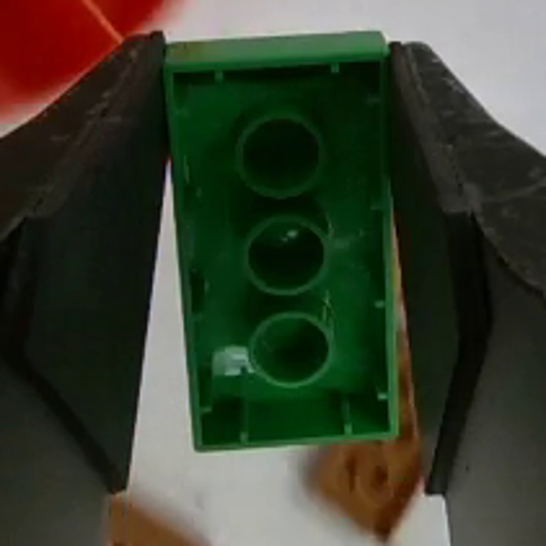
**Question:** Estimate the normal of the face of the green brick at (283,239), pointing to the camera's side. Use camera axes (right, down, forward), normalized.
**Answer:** (0.02, 0.47, -0.88)

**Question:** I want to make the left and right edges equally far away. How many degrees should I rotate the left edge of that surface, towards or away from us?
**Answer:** Turn it away from us by 2°.

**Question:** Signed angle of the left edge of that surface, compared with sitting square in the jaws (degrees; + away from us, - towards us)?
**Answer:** -4

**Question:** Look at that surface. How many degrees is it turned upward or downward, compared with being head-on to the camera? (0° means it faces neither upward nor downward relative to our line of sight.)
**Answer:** Down by 26°.

